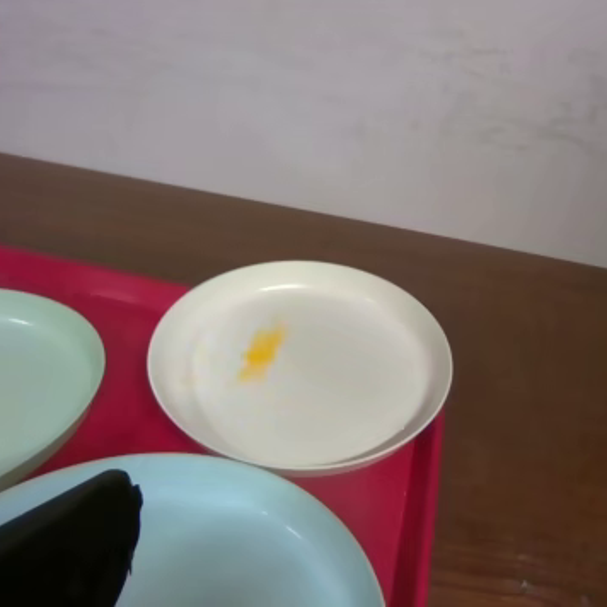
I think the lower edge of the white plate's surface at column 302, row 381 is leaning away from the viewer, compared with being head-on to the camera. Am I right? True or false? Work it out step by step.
Normal (right, down, forward): x=0.07, y=-0.77, z=-0.63
Result: False.

